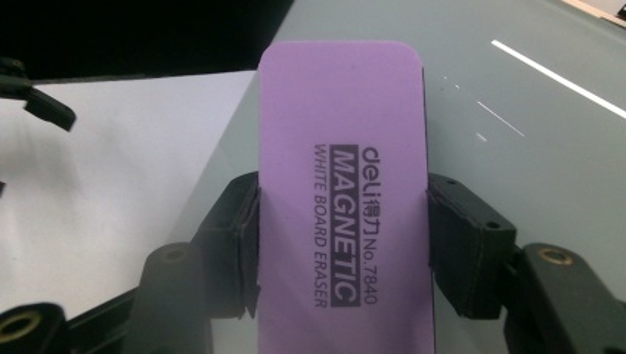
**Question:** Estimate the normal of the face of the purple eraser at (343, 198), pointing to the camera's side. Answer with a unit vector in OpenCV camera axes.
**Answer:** [-0.01, -0.08, -1.00]

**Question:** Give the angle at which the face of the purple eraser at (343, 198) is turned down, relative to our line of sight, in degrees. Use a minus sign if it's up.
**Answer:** -1

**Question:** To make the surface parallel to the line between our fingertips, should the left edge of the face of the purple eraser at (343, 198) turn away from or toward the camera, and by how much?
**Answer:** Turn it toward the camera by 1°

